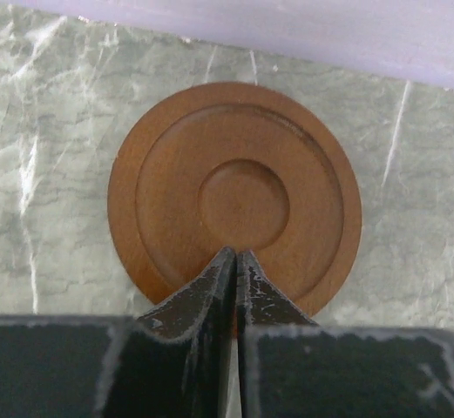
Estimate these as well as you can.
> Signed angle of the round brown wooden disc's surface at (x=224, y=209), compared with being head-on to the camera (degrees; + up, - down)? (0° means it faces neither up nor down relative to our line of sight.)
8
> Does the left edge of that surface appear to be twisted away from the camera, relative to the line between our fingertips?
Nope.
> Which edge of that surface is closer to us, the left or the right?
Left.
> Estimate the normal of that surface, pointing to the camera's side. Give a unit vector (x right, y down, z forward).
(0.21, -0.14, -0.97)
